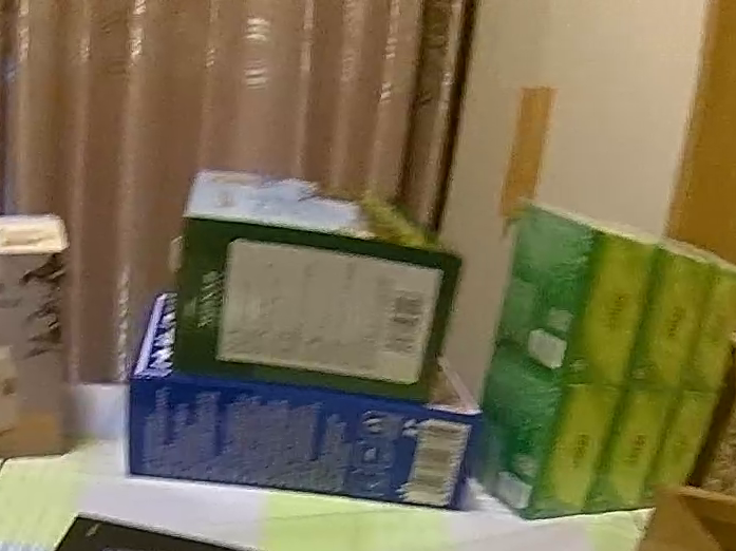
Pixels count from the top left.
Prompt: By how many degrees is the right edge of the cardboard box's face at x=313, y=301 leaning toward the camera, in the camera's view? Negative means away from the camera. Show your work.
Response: Normal (right, down, forward): (0.15, 0.26, -0.95)
Result: -6

